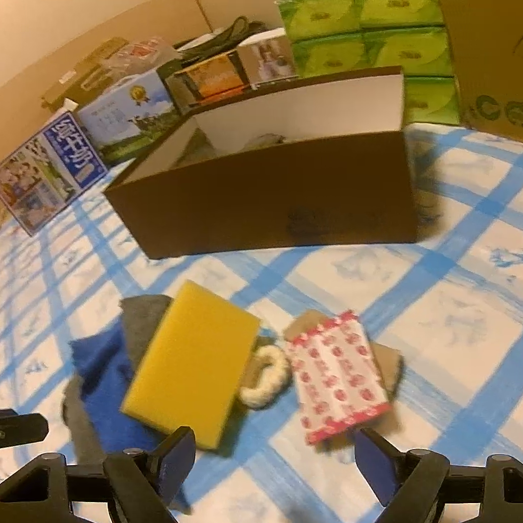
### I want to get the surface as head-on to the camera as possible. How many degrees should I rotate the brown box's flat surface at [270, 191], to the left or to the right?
Turn it 20 degrees right

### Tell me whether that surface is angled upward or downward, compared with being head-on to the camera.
Down

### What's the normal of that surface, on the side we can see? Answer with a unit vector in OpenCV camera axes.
(-0.31, 0.68, -0.66)

